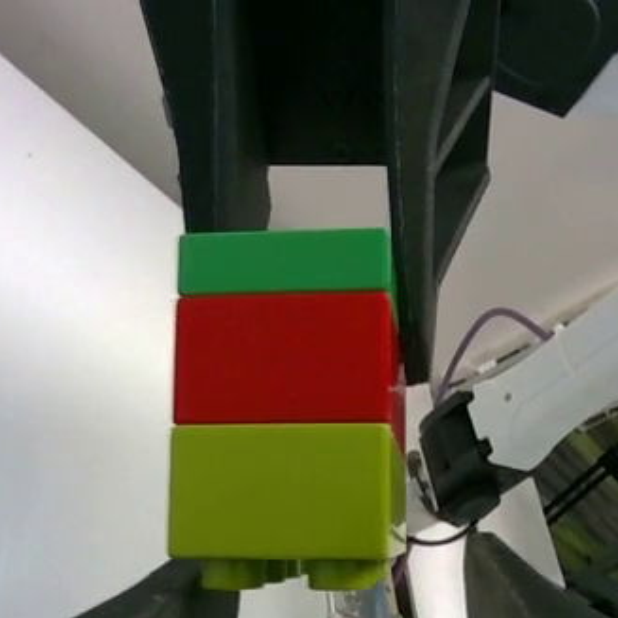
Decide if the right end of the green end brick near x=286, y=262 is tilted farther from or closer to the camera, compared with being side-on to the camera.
closer to the camera
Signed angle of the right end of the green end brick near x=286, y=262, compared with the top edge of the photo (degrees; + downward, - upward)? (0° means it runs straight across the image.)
0
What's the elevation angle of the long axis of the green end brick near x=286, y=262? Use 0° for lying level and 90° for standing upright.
56°
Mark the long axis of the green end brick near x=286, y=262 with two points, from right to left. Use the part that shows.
x=393, y=262 and x=176, y=263
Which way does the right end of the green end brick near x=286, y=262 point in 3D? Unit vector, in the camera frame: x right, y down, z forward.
[0.99, -0.01, -0.16]
